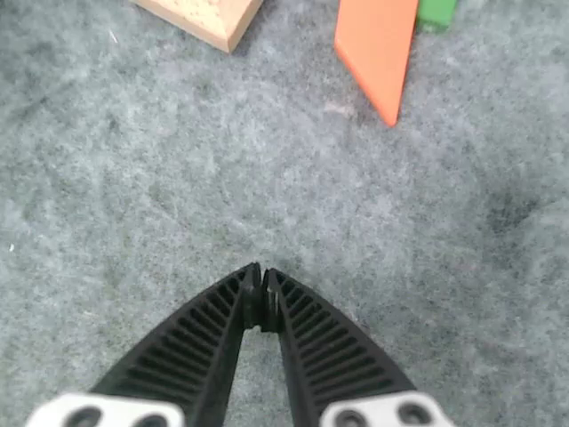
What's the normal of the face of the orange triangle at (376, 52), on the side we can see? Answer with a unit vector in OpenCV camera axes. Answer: [0.09, -0.02, -1.00]
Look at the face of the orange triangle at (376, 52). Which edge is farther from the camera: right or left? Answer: Right.
